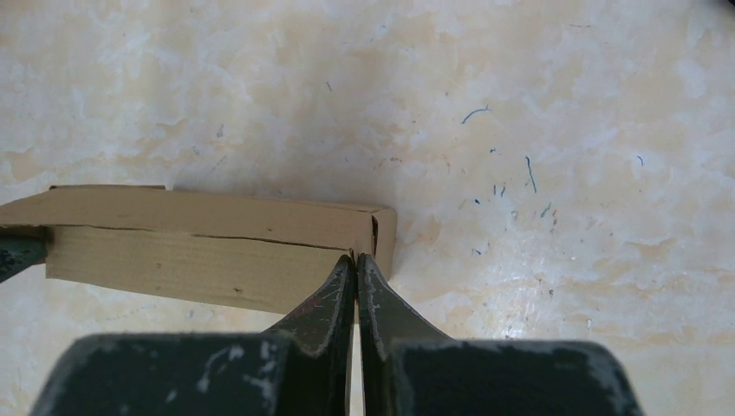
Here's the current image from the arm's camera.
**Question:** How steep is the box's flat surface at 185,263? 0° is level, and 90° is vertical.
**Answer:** 5 deg

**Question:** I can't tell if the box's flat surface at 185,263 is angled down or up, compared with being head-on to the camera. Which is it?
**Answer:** down

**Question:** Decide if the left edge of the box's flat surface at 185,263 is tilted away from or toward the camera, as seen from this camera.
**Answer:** away from the camera

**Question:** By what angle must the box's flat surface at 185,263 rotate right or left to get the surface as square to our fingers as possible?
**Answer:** turn it 12 deg right

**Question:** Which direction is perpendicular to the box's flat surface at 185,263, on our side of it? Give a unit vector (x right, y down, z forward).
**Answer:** (-0.14, 0.08, -0.99)

